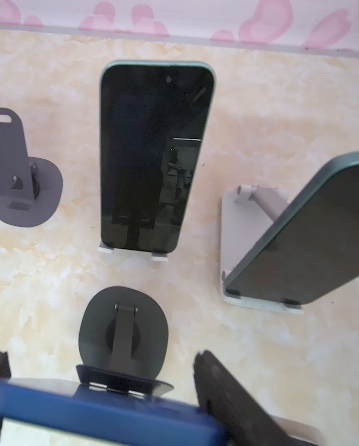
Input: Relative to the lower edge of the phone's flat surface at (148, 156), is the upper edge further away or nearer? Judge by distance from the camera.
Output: nearer
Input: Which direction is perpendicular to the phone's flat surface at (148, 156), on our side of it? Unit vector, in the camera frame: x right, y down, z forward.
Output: x=0.07, y=0.63, z=-0.77
